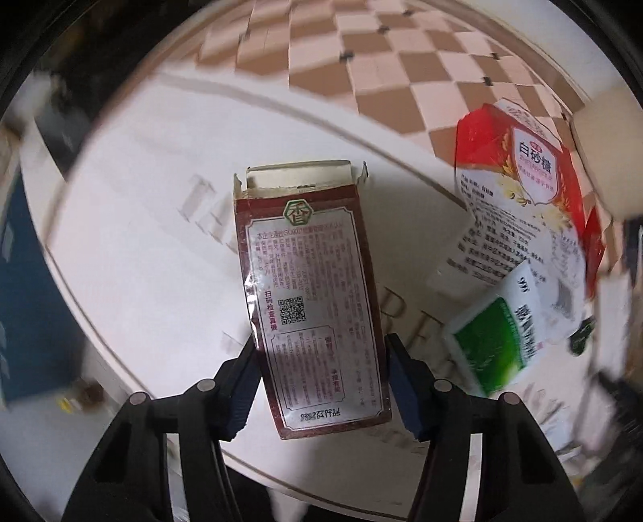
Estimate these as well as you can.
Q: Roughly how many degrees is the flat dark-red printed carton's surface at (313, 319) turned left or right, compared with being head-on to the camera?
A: 0 degrees
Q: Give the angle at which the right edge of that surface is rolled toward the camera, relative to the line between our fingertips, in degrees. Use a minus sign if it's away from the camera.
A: -2
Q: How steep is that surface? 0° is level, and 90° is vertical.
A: 1 degree
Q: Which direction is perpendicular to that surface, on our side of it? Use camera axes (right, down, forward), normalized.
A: (0.03, -0.12, -0.99)
